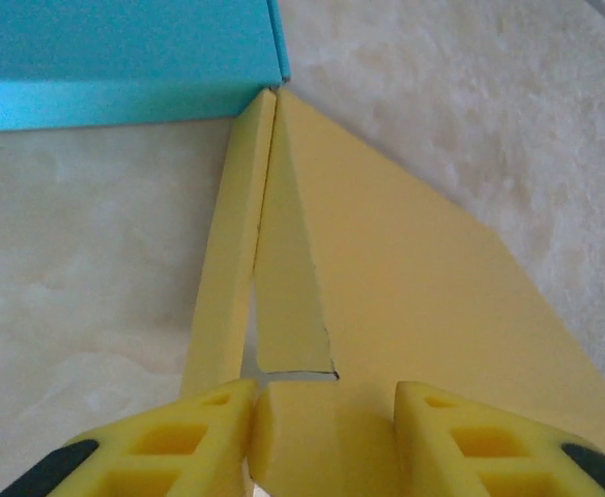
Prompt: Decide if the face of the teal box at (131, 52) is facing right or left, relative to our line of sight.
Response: right

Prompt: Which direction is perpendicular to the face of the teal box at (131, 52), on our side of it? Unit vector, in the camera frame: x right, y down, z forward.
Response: [0.57, 0.01, -0.82]

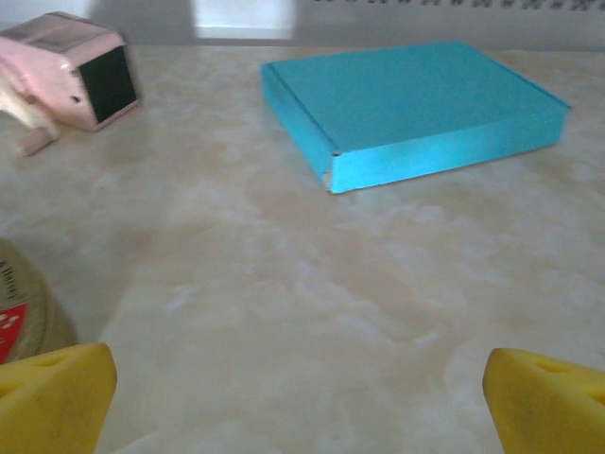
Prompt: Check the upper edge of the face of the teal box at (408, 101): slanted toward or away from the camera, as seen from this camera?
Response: away from the camera

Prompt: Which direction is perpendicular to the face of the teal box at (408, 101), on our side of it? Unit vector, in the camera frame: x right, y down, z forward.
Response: [0.06, -0.68, -0.73]

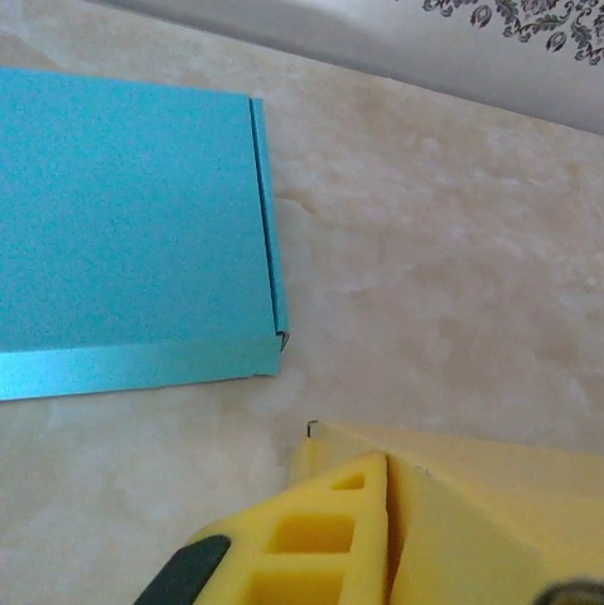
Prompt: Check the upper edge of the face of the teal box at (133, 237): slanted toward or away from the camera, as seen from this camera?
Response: away from the camera

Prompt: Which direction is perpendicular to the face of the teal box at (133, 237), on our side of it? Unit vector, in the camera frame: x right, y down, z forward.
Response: [0.17, -0.44, -0.88]

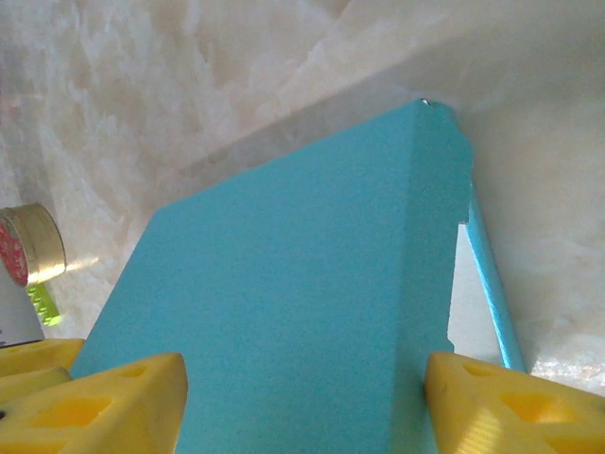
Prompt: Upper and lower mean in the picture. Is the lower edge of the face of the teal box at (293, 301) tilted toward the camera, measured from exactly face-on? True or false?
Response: true

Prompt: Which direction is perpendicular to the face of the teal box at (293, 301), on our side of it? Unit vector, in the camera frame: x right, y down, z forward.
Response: [-0.62, -0.50, -0.60]

